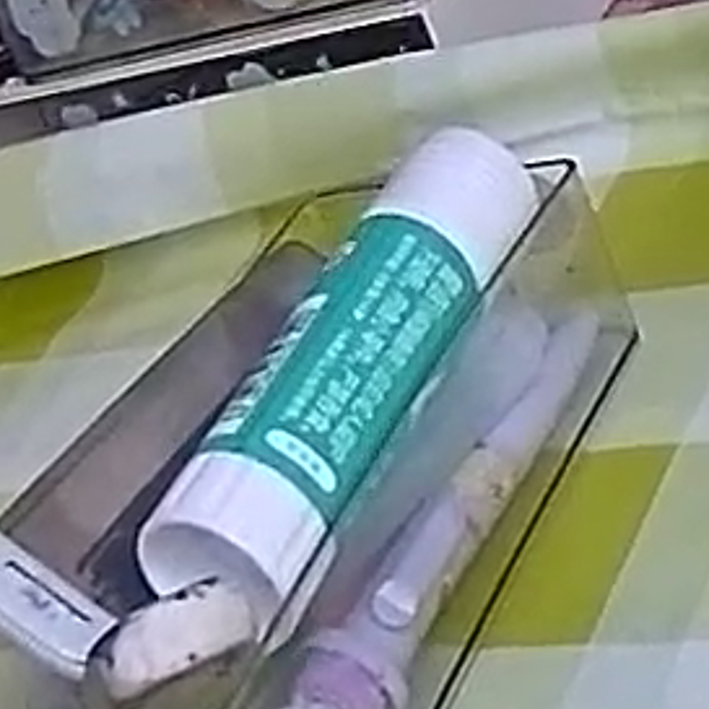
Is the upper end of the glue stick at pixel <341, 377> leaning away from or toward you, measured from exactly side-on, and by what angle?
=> 40° away.
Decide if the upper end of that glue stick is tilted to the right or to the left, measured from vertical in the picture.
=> Right.
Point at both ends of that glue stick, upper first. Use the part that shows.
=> <498, 140> and <194, 619>
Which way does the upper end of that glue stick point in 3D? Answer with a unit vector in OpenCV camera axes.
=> [0.43, -0.63, 0.64]
